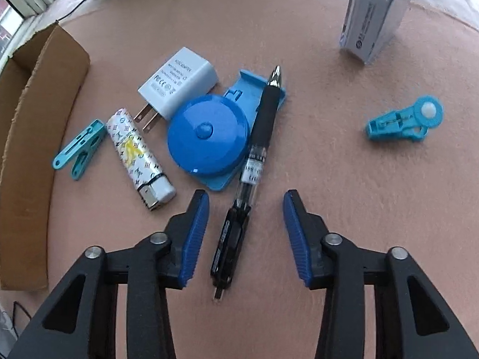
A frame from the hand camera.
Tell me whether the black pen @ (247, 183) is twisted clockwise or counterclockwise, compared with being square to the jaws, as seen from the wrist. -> clockwise
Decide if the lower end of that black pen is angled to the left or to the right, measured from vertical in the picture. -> to the left
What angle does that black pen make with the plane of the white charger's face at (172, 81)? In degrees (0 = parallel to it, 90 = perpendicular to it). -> 3 degrees
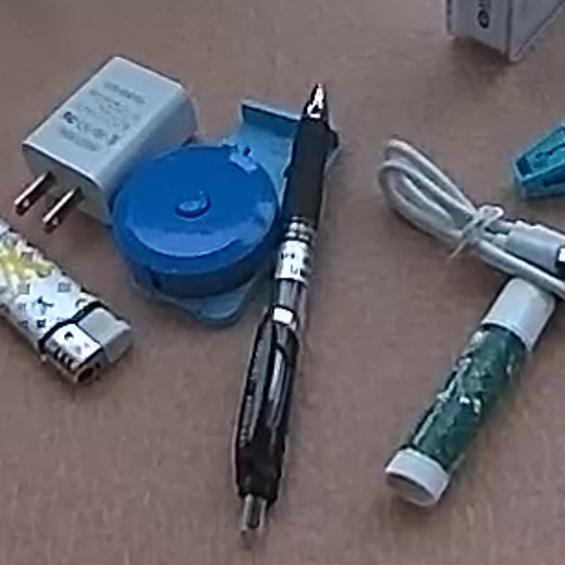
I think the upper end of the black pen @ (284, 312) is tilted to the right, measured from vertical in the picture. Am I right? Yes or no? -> yes
